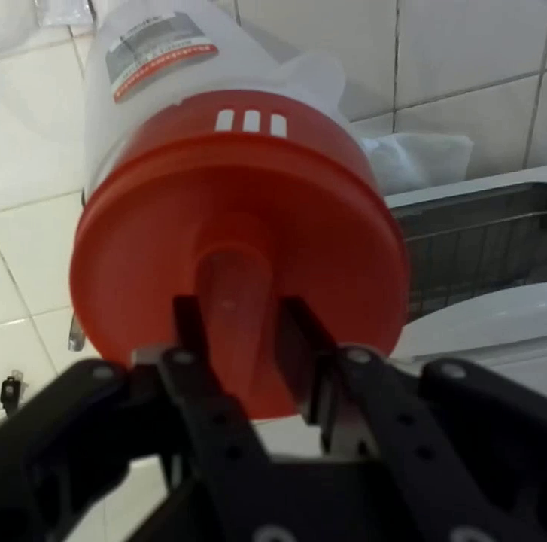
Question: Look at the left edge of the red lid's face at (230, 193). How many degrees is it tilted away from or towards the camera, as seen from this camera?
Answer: Towards by 3°.

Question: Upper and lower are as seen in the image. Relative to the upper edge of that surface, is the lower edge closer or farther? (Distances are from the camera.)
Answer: Farther.

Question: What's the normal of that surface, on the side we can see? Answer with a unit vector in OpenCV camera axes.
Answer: x=0.10, y=0.54, z=-0.84

